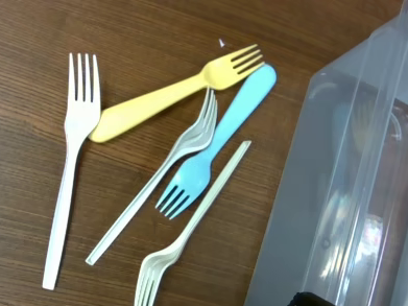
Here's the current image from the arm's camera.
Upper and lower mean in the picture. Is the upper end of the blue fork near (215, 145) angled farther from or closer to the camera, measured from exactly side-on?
Farther
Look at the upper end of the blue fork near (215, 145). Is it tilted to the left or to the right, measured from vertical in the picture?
Right
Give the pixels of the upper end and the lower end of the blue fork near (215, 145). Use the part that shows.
(270, 66) and (165, 215)
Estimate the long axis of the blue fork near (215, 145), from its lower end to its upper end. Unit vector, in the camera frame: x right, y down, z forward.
[0.52, -0.74, 0.42]
